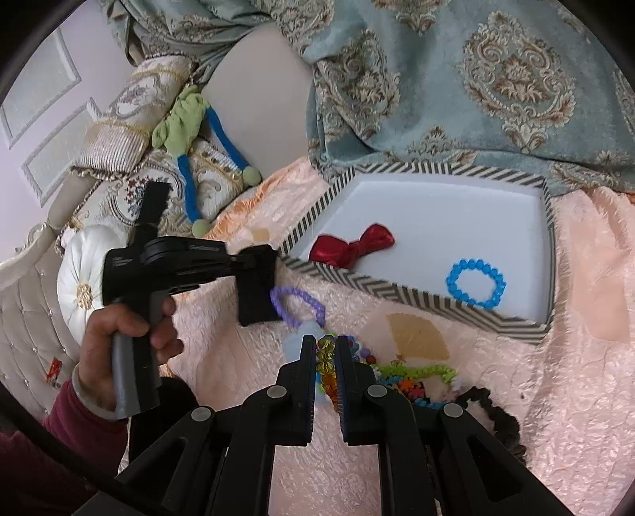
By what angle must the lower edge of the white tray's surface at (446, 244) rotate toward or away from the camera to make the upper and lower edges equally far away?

Turn it away from the camera by 46 degrees.

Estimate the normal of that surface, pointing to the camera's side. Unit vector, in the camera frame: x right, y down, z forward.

[-0.44, -0.67, -0.60]

